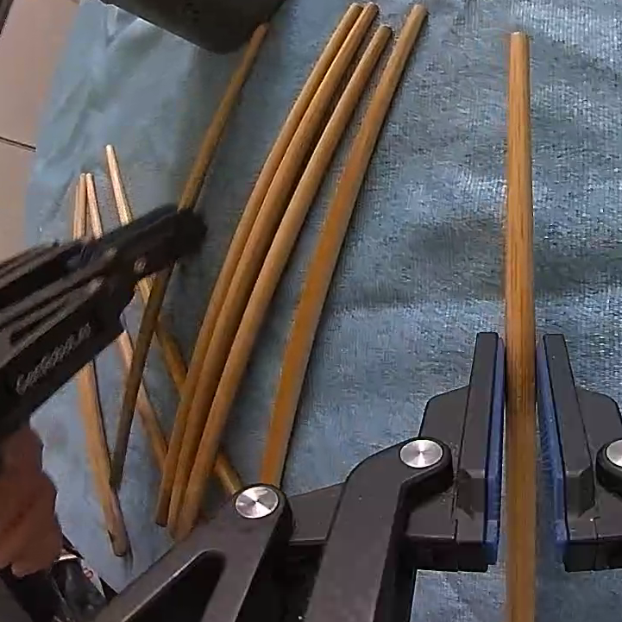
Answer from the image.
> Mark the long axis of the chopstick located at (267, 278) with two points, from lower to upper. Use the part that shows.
(183, 539) and (389, 28)
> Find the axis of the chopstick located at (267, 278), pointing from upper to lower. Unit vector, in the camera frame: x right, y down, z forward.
[-0.39, 0.89, 0.24]
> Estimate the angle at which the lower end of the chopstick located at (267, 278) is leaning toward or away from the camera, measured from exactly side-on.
17 degrees away.
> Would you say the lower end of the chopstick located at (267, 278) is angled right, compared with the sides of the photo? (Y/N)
N
